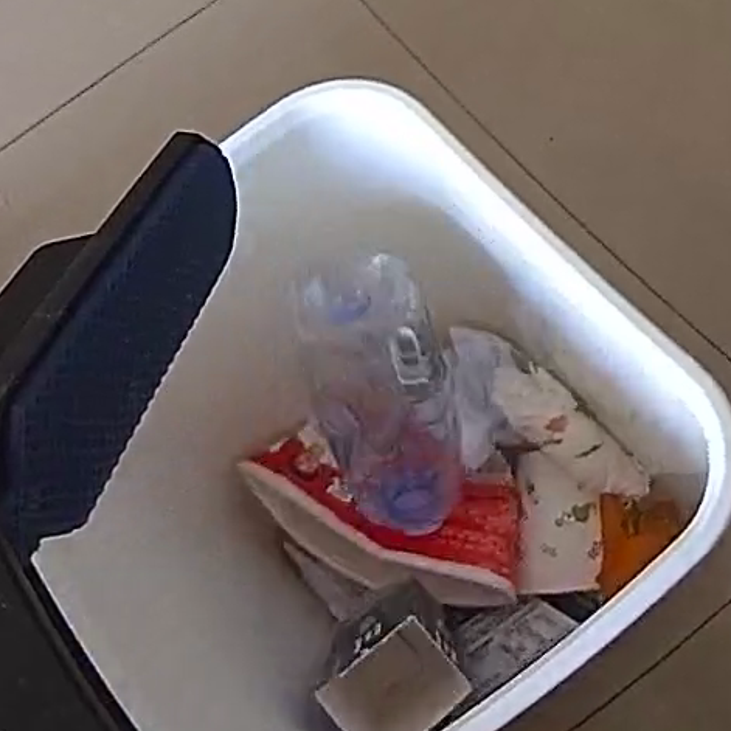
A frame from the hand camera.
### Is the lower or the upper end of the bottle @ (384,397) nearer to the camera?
Upper

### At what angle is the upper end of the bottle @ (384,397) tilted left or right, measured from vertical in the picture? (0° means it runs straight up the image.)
15 degrees left

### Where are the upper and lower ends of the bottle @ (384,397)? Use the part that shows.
(350,259) and (423,533)

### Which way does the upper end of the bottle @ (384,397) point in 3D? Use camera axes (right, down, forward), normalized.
[-0.17, -0.75, -0.64]

